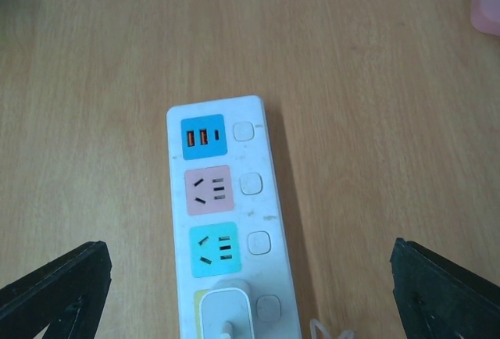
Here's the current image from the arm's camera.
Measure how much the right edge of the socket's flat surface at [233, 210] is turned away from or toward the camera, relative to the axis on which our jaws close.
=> 1° toward
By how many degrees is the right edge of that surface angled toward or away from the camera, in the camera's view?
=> 4° toward
